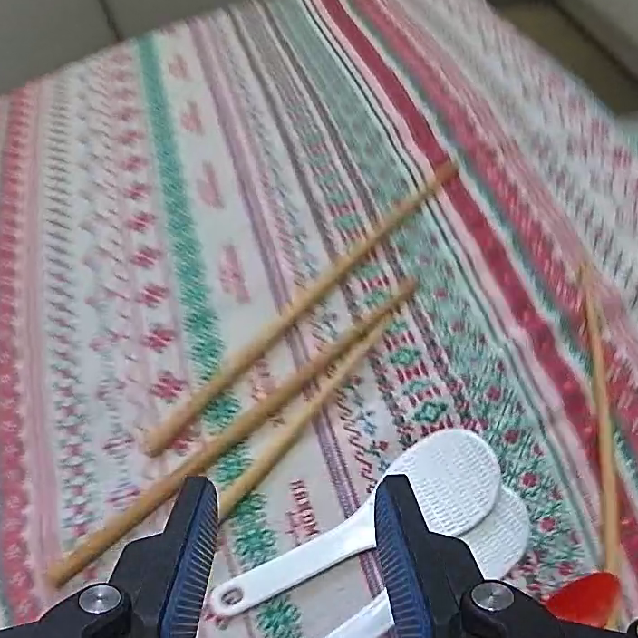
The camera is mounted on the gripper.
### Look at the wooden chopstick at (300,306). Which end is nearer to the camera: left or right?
The left end

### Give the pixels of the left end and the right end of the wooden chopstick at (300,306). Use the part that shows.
(146,452) and (455,164)

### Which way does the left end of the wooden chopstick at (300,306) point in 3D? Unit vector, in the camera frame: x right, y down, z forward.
(-0.69, 0.66, -0.30)

